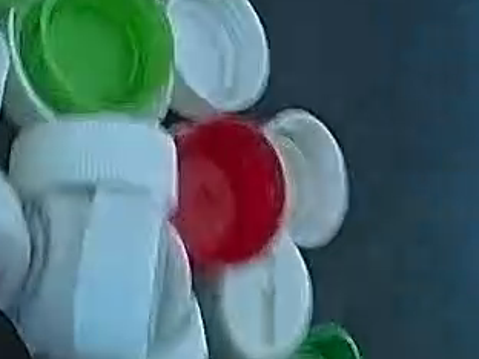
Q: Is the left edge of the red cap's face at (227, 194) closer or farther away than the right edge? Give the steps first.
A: Normal (right, down, forward): x=0.50, y=-0.21, z=-0.84
Result: Closer
